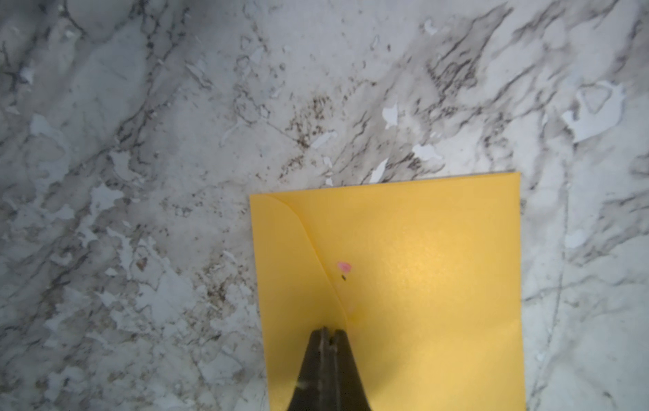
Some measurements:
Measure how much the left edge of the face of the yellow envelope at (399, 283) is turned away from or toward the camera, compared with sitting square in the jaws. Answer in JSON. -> {"direction": "none", "degrees": 0}
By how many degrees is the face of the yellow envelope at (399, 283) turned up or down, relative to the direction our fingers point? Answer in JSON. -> {"direction": "up", "degrees": 22}
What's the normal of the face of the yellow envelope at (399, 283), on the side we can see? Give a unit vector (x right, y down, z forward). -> (0.00, 0.06, -1.00)
